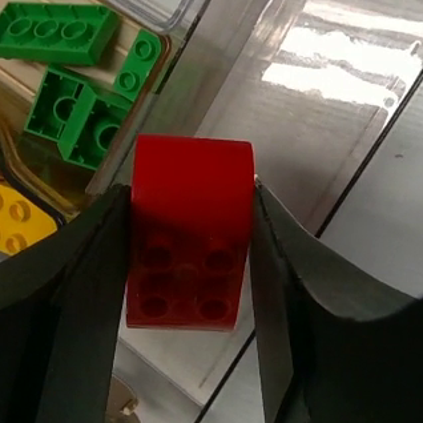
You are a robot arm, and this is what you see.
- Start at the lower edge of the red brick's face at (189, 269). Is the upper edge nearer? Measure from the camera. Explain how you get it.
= Normal (right, down, forward): x=0.05, y=0.53, z=-0.84
Result: Yes.
